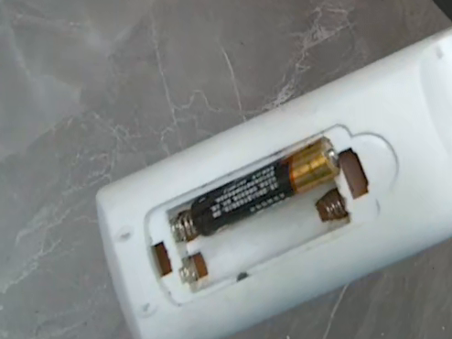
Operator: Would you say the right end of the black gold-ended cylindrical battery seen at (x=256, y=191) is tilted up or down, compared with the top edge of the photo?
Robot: up
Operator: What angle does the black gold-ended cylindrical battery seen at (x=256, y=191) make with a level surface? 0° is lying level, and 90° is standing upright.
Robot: 42 degrees
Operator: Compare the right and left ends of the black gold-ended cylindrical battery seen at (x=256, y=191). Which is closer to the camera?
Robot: right
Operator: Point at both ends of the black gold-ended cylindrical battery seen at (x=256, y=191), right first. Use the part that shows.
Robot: (x=336, y=154) and (x=172, y=230)
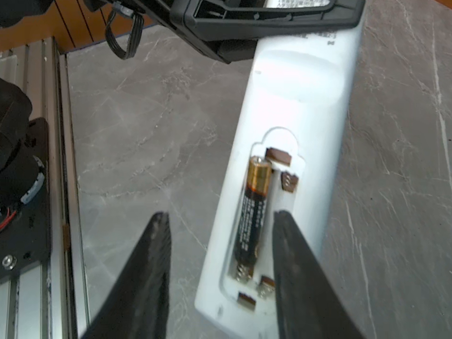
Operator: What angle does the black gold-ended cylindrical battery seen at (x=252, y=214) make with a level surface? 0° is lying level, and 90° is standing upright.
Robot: 44 degrees
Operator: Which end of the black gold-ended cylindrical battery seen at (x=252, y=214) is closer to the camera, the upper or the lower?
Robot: upper
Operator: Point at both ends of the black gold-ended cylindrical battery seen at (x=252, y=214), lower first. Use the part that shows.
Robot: (x=240, y=280) and (x=261, y=157)
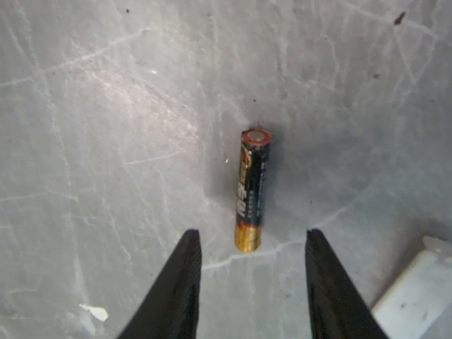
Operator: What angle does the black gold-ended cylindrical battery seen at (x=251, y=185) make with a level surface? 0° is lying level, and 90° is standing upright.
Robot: 0 degrees
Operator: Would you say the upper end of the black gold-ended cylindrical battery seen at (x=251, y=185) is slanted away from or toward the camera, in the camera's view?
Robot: toward
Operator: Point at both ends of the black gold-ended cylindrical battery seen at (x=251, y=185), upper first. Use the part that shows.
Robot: (x=256, y=127) and (x=245, y=252)
